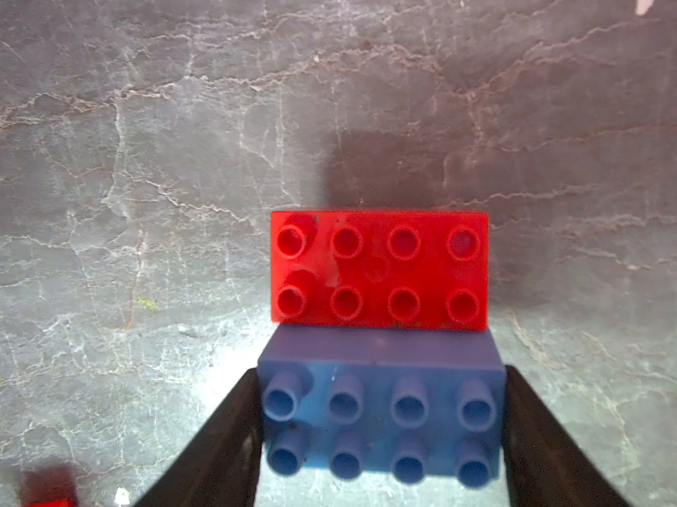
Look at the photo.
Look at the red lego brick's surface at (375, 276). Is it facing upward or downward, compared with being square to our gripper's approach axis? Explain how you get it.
Normal (right, down, forward): (-0.23, 0.20, -0.95)
Fingers: (0.12, -0.58, 0.81)
Result: Upward.
